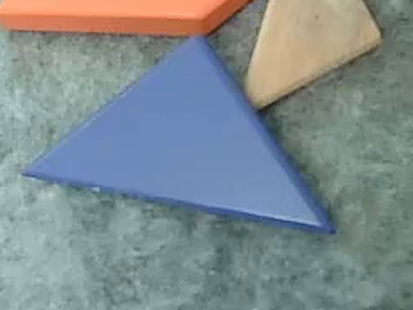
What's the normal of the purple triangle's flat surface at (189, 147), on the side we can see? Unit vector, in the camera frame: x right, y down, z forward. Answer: (-0.24, -0.15, -0.96)
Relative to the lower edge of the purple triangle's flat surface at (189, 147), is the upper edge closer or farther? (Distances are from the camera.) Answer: farther
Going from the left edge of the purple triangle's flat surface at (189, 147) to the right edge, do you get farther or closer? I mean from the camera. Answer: closer
